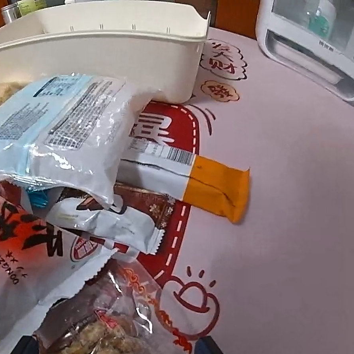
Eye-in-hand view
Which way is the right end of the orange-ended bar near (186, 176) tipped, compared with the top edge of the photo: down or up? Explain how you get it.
Ends: right (248, 203); left (122, 154)
Result: down
